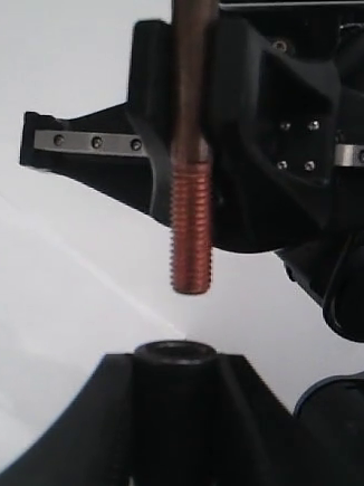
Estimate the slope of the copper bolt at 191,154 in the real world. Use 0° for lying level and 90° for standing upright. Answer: 52 degrees
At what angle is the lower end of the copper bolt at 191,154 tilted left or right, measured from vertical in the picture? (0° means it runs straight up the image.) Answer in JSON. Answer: {"direction": "right", "degrees": 1}
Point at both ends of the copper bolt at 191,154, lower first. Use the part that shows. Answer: 192,294 and 189,0
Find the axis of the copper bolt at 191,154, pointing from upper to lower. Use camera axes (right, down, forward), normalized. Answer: [0.01, 0.98, 0.19]
